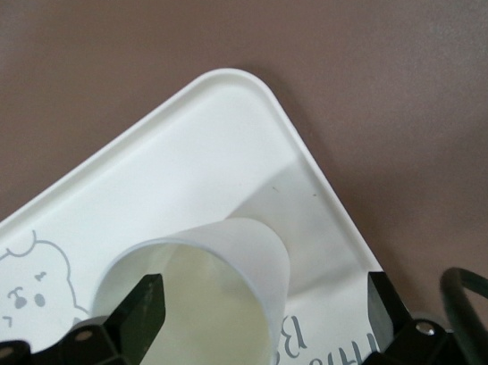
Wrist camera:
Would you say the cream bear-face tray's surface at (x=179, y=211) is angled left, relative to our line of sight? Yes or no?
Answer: yes
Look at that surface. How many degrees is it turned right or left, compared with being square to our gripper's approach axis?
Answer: 12 degrees left
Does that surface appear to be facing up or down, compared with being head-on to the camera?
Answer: down
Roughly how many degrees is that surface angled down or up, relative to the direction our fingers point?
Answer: 4 degrees up
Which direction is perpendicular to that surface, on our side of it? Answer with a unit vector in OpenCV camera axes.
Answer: (-0.32, 0.13, -0.94)
